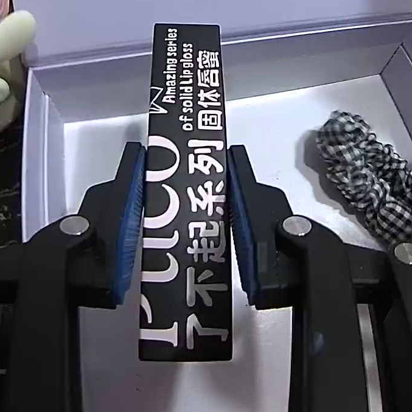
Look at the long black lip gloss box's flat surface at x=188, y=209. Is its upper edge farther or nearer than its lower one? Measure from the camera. farther
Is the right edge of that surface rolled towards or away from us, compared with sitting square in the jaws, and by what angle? 1° away from us
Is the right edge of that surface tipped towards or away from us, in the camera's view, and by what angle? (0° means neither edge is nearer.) 3° away from us
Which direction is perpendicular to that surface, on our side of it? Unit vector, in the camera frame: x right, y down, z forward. [0.09, -0.25, -0.96]
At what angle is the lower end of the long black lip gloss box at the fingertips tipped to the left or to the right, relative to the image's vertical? 1° to the right
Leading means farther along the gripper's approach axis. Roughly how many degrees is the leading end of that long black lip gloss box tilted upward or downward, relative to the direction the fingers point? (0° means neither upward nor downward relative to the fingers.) 38° upward
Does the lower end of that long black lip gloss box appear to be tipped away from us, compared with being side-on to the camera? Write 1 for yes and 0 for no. 0
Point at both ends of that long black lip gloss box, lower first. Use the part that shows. x=190, y=362 and x=183, y=23
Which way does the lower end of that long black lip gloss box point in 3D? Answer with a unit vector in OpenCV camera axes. [0.04, 0.97, -0.25]
